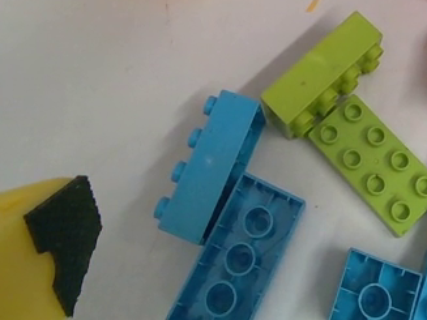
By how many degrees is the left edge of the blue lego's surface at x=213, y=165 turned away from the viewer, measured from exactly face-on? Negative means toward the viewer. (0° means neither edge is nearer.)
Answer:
13
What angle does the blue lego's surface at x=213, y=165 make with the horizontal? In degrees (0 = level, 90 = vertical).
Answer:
3 deg.
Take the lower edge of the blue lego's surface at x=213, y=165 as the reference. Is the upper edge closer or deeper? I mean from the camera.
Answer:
Deeper.
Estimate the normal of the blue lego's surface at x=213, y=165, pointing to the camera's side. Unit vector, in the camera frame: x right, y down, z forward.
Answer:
x=-0.22, y=-0.20, z=-0.96
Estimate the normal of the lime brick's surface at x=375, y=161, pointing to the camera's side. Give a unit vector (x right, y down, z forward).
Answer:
x=-0.20, y=-0.18, z=-0.96
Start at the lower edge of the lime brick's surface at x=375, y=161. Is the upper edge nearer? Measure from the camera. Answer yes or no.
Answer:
No.
